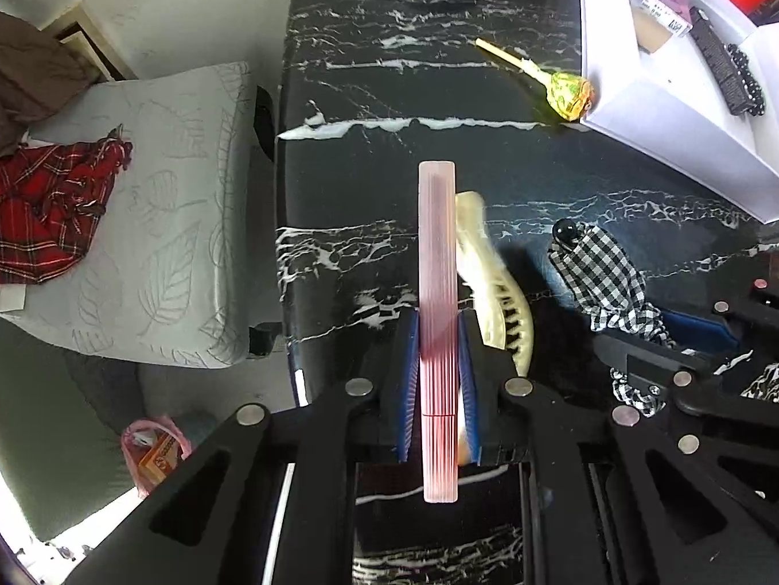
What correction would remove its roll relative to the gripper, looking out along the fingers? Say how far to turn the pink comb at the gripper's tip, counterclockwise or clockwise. turn it clockwise by 1°
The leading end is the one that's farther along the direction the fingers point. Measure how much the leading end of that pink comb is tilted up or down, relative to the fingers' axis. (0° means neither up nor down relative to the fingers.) up by 64°
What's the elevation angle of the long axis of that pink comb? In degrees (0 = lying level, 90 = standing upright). 2°
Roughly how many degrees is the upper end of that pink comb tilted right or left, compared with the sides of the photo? 0°
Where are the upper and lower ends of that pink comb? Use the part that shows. x=436, y=161 and x=439, y=502
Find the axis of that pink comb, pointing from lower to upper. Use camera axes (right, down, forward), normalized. x=0.00, y=-1.00, z=0.00
